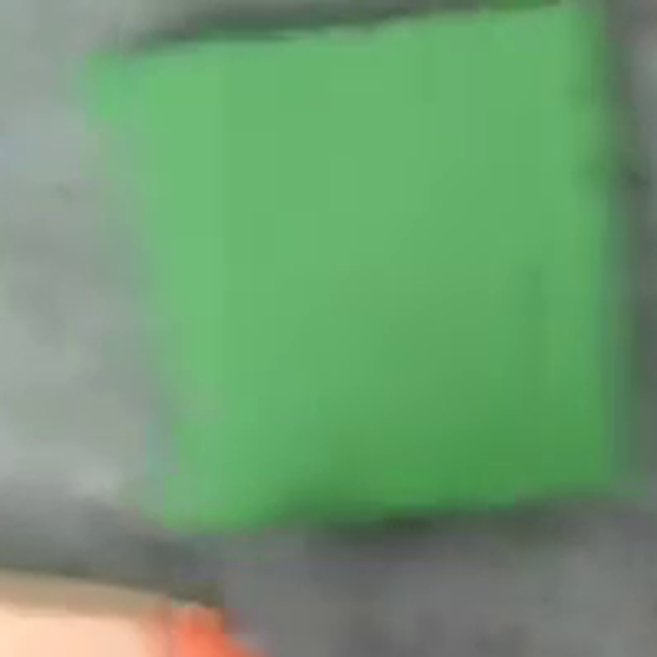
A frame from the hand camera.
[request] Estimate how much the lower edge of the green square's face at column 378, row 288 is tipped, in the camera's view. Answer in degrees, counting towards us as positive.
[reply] 0
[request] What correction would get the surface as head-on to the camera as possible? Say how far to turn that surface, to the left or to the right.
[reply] turn it left by 1 deg
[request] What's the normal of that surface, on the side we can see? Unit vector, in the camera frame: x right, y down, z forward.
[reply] [-0.01, 0.02, -1.00]
